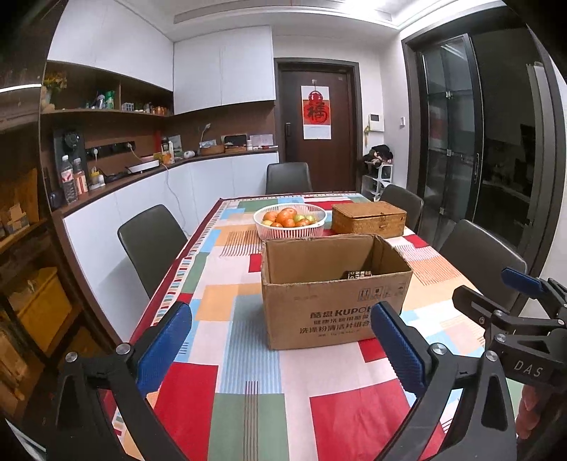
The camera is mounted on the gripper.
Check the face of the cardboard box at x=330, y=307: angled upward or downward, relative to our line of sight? Down.
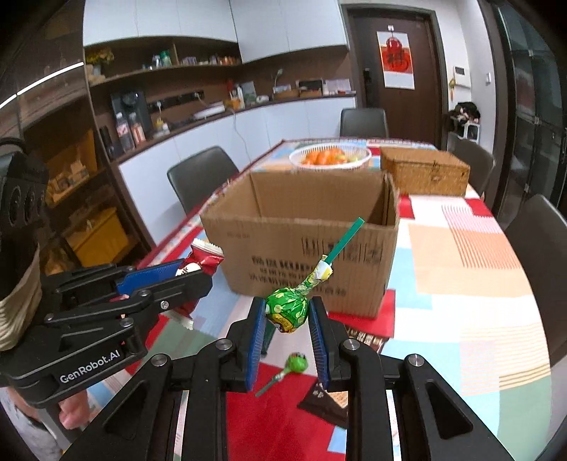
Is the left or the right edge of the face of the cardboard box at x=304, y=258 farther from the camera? Left.
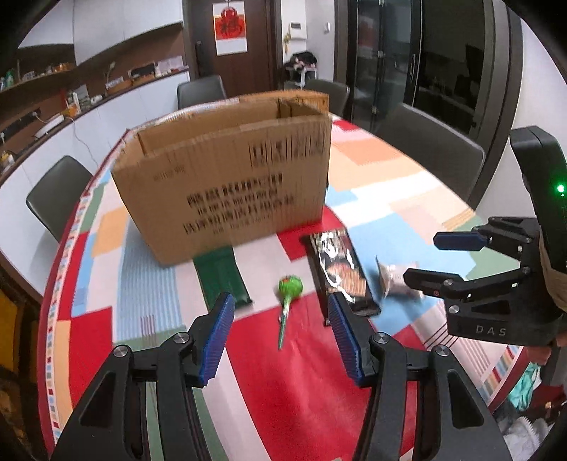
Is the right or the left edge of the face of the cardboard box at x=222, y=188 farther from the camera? Right.
